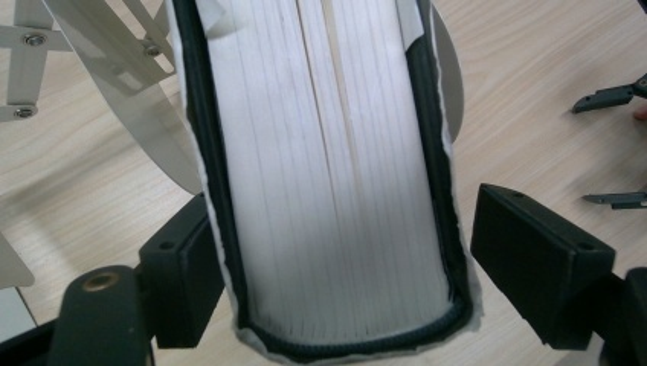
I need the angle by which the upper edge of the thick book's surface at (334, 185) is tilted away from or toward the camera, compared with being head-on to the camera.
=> away by 2 degrees
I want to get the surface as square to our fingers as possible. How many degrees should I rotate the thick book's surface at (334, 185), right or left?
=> turn it left by 4 degrees
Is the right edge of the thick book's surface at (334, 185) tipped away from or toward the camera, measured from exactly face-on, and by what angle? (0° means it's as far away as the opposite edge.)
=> away by 6 degrees
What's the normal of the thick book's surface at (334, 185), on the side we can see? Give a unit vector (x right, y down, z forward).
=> (0.07, -0.04, -1.00)
